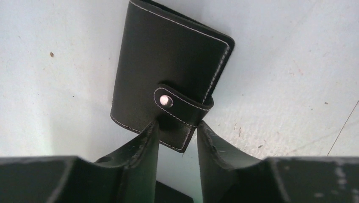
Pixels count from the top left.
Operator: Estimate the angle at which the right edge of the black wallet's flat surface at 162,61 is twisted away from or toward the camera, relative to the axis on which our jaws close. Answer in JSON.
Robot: {"direction": "toward", "degrees": 17}
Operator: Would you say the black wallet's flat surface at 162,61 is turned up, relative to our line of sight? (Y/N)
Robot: N
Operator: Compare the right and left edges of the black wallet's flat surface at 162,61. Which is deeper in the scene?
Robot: Left.
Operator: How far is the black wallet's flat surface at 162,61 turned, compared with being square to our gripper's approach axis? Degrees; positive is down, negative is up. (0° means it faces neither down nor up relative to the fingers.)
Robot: -26
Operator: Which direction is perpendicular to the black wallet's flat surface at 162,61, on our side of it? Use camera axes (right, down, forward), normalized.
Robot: [-0.30, 0.40, -0.87]
